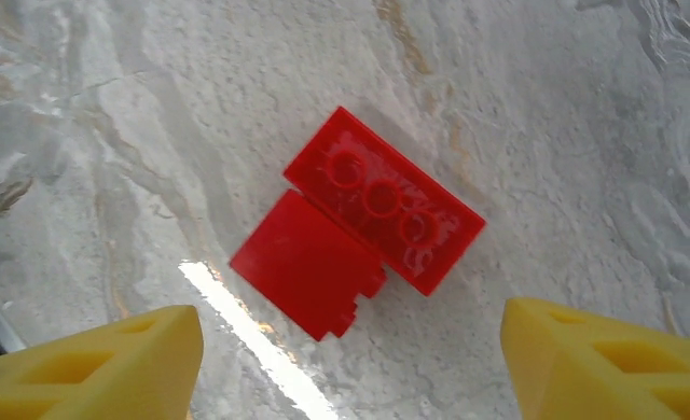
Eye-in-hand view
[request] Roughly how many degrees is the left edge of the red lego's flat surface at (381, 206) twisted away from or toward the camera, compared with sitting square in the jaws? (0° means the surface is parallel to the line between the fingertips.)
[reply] 2 degrees away from the camera.
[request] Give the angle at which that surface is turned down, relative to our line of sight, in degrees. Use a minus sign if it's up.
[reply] -1
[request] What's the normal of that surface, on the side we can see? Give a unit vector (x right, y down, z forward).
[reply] (-0.04, -0.01, -1.00)
